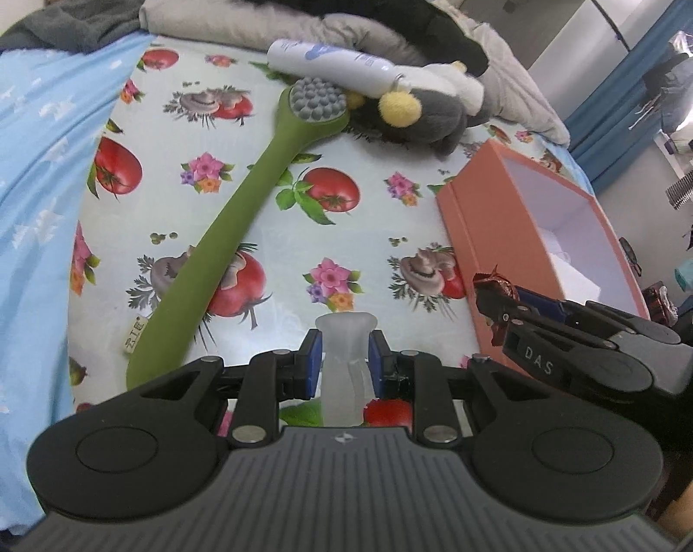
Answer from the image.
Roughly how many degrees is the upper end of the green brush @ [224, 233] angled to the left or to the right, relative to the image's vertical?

31 deg right.

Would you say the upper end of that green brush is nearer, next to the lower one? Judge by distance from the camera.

Nope.

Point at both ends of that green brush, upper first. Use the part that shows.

[331, 83] and [141, 396]

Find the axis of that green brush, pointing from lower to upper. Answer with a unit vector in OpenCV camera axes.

(0.25, -0.80, 0.55)

